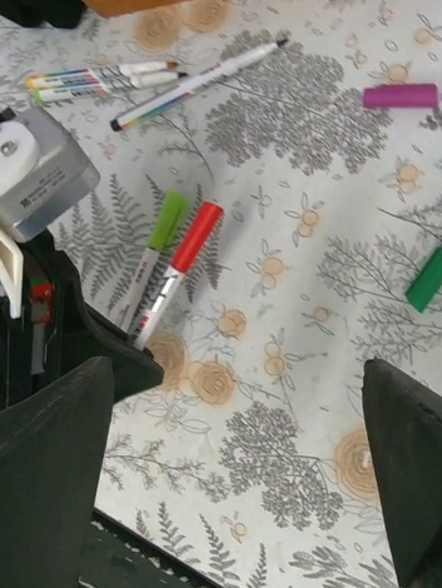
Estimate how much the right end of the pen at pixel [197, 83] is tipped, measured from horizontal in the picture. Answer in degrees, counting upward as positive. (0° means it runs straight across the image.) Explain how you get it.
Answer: Ends: right [286, 37]; left [112, 128]
Result: 27
